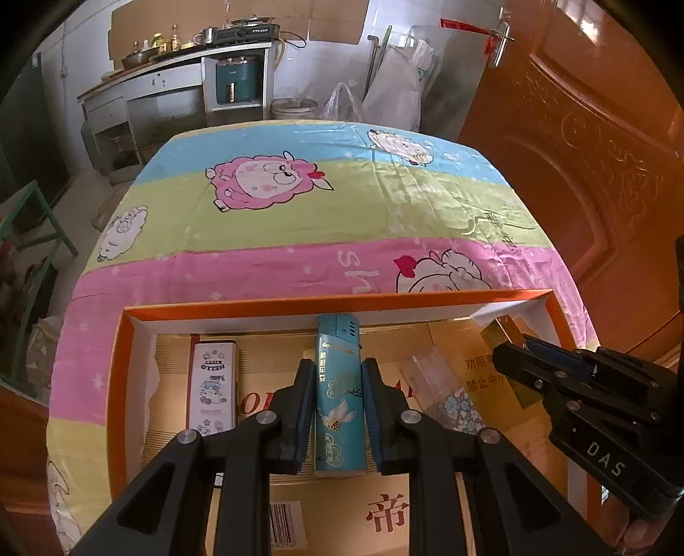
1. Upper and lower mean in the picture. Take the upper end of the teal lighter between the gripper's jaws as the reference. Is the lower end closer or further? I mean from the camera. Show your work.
Ends: lower (339,475); upper (338,314)
Axis, upper to lower (right, down, forward): [0.01, 0.76, -0.65]
Result: Closer.
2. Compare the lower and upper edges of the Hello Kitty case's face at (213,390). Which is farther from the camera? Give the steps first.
Normal (right, down, forward): [0.14, -0.64, -0.75]
Result: The upper edge.
